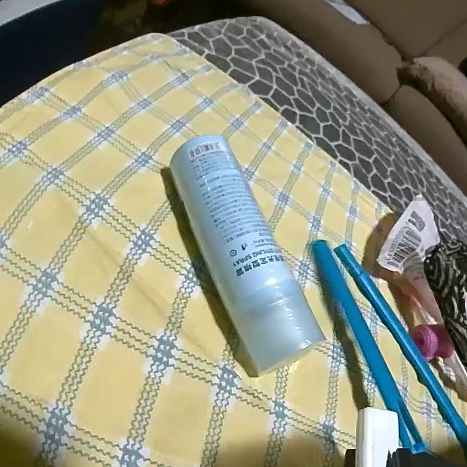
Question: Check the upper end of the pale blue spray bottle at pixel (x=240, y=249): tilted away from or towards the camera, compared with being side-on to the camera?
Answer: away from the camera

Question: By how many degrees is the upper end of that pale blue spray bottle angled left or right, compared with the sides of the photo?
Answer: left by 23 degrees

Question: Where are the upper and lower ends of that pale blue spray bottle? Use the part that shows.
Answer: (x=195, y=137) and (x=291, y=362)

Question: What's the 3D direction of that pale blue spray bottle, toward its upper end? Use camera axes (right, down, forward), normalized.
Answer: [-0.37, -0.83, 0.41]

